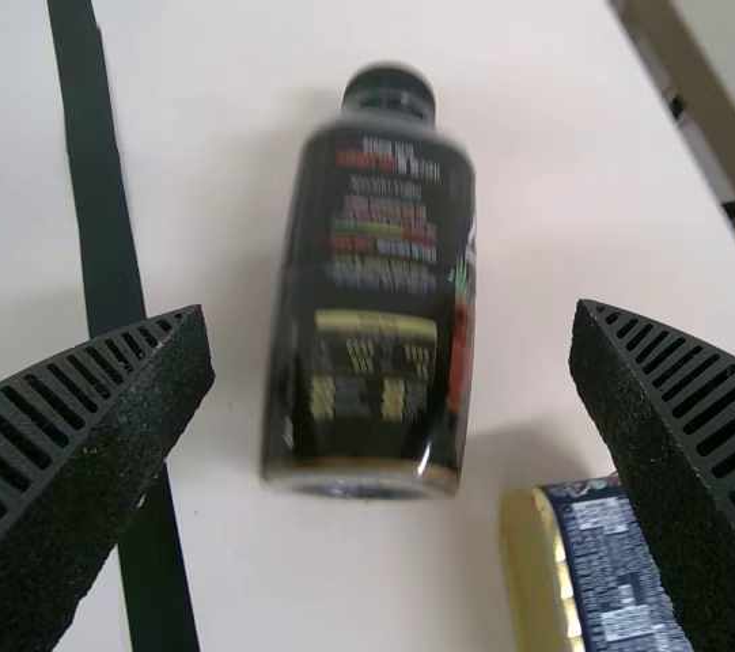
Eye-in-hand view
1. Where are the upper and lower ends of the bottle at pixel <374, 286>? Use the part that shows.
<388, 65> and <361, 498>
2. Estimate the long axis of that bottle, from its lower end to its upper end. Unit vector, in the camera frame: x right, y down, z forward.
(0.06, -0.92, 0.38)
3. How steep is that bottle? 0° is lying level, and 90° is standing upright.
1 degree
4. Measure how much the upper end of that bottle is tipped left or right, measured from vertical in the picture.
4 degrees right
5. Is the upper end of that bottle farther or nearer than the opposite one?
farther
